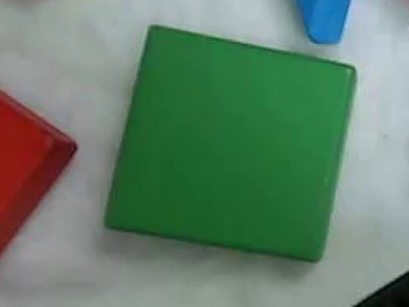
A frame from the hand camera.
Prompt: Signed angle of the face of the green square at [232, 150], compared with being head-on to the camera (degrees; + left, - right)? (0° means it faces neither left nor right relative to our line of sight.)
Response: 15

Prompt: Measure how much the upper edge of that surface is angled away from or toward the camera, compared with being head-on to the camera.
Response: away by 6 deg

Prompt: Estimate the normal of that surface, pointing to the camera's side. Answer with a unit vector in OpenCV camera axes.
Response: (-0.29, -0.10, -0.95)

